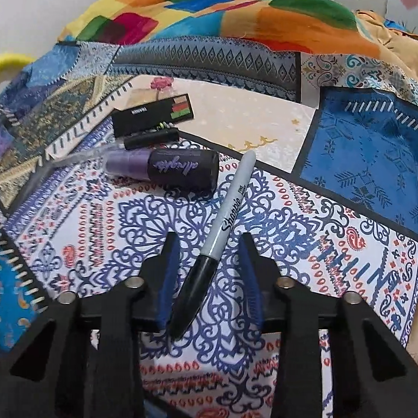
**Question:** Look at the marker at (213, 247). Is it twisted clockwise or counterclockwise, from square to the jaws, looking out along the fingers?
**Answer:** clockwise

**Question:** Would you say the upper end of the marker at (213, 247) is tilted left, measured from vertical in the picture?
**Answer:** nope

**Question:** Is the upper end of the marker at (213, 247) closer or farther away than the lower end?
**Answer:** farther away

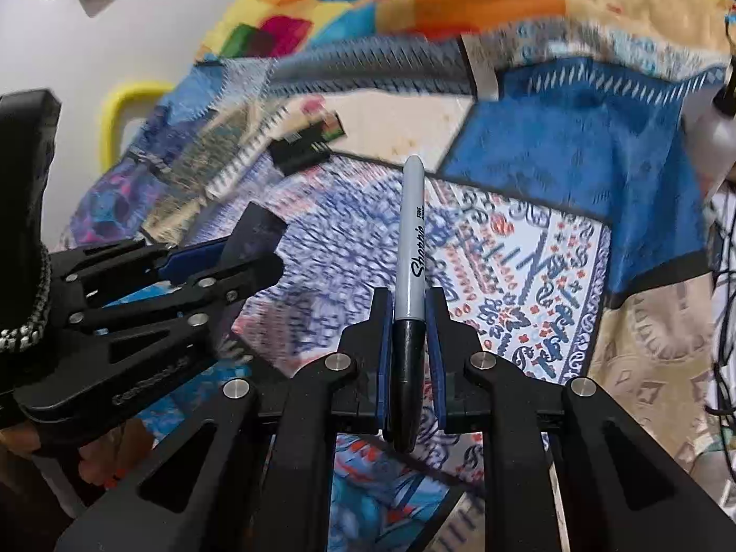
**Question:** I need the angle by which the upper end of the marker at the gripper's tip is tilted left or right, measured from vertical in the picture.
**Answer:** 2° right

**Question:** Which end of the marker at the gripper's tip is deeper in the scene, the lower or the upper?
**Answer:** upper

